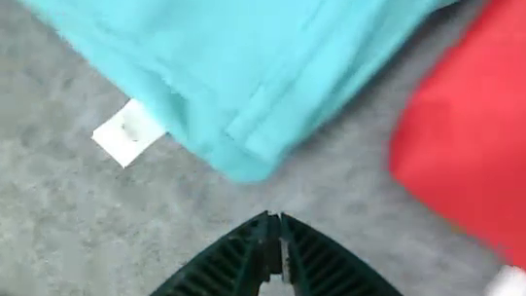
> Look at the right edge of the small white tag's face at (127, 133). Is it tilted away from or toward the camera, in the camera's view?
toward the camera
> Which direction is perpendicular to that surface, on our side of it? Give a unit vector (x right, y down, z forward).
(-0.15, 0.42, -0.90)
